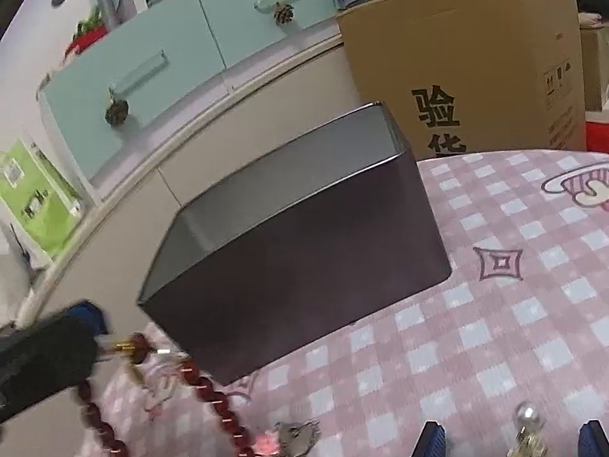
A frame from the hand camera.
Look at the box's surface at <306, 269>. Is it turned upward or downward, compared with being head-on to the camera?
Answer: Downward.
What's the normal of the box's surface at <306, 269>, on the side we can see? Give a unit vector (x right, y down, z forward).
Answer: [0.00, 0.49, -0.87]
